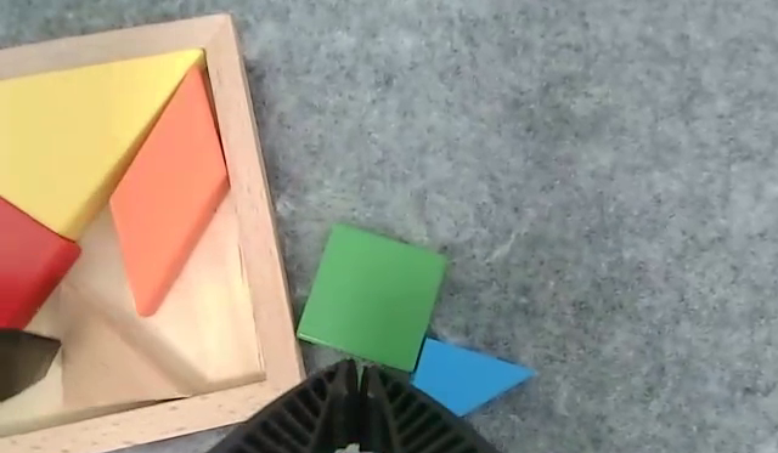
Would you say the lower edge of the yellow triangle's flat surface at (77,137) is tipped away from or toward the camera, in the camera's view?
toward
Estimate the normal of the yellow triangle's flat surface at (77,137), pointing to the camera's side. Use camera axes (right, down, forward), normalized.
[0.05, -0.26, -0.96]
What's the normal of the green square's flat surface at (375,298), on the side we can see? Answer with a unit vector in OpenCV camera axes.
[0.03, -0.26, -0.97]
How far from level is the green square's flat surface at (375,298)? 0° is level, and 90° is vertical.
1°
